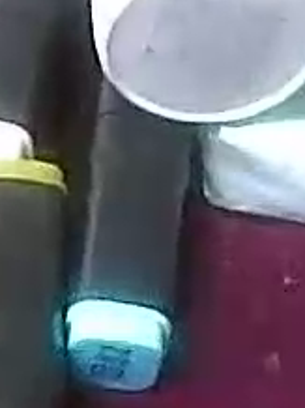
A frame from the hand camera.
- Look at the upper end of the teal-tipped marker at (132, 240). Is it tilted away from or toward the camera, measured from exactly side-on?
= Away
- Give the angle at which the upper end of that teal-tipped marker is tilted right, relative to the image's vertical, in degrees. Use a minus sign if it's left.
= 6
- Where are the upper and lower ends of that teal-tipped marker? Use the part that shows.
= (148, 87) and (114, 394)
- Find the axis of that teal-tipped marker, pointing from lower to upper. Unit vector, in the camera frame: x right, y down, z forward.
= (0.08, -0.79, 0.61)
